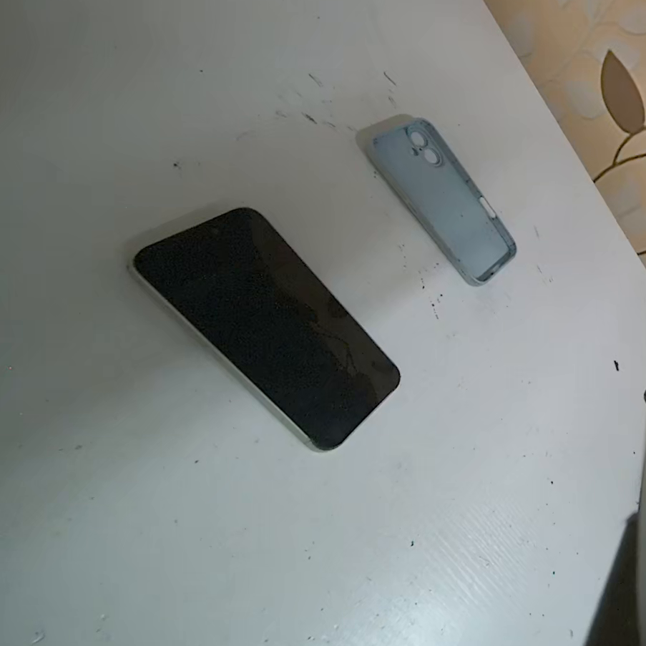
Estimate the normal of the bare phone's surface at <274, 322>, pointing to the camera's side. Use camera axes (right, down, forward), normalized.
(0.41, -0.28, -0.87)
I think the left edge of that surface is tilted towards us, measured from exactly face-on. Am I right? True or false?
true
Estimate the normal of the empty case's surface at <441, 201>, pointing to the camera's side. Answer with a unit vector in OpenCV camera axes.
(0.42, -0.31, -0.86)
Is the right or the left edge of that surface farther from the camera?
right
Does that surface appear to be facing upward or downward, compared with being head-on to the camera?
up
